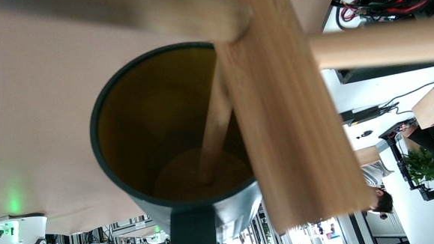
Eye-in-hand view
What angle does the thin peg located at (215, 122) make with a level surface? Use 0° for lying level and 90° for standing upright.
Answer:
6 degrees
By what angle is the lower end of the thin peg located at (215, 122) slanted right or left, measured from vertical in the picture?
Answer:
Left by 9 degrees
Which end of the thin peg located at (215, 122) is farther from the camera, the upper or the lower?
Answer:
Lower
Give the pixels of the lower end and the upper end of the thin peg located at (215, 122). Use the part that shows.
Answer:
(206, 183) and (225, 59)
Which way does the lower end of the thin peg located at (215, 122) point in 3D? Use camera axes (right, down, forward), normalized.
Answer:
(-0.09, 0.52, 0.85)
